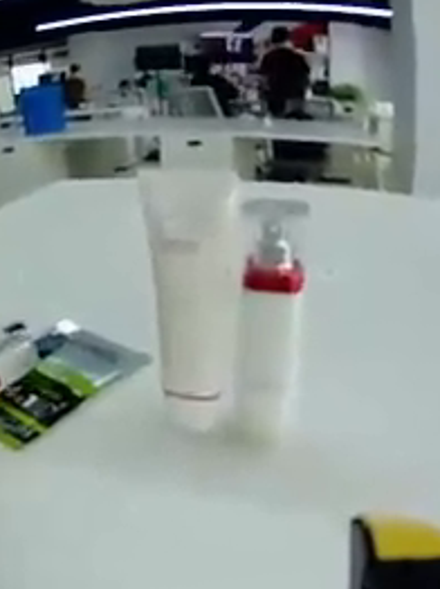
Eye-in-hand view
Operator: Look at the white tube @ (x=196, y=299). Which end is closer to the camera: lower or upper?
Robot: Upper
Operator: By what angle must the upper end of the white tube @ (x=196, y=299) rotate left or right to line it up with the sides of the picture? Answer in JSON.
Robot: {"turn": "right", "degrees": 2}
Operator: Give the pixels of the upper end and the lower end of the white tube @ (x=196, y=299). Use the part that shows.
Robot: (x=190, y=169) and (x=198, y=430)
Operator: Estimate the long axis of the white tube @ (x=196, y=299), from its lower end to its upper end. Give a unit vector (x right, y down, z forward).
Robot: x=-0.01, y=-0.93, z=-0.38
